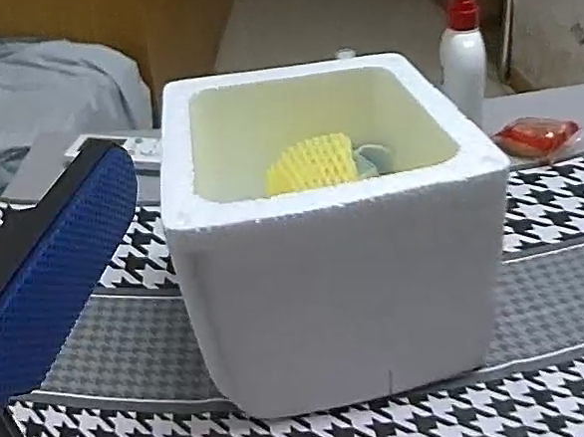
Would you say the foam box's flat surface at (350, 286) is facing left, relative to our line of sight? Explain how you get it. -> Normal (right, down, forward): x=0.19, y=0.56, z=-0.80
Result: No
